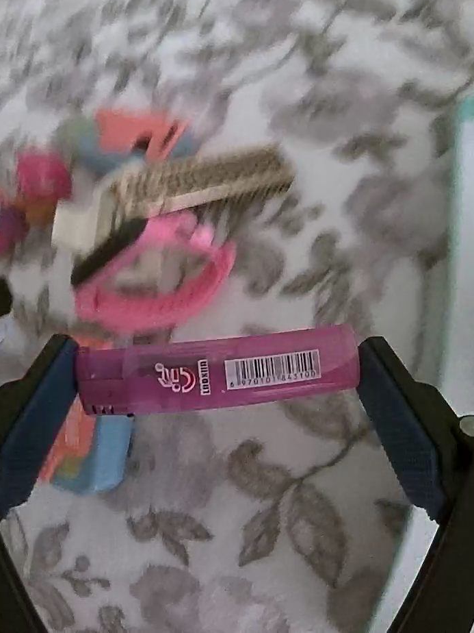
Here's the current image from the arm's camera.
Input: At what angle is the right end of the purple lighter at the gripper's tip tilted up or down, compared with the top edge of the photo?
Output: Up by 6°.
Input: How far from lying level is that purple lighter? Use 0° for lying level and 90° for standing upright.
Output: 15°.
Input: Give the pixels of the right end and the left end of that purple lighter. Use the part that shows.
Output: (360, 354) and (75, 384)
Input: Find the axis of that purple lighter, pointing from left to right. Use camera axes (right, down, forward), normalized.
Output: [0.99, -0.11, 0.02]
